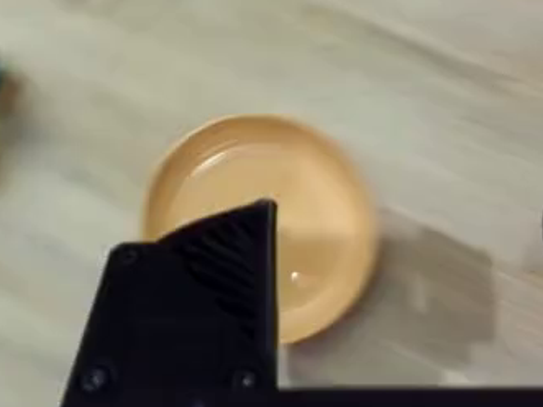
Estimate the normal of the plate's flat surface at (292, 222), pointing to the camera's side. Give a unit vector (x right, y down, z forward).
[-0.10, -0.19, -0.98]
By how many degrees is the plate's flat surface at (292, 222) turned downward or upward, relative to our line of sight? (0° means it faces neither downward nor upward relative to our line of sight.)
Up by 9°.
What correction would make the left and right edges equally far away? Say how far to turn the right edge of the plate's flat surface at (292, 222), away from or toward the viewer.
Turn it away from the viewer by 4°.
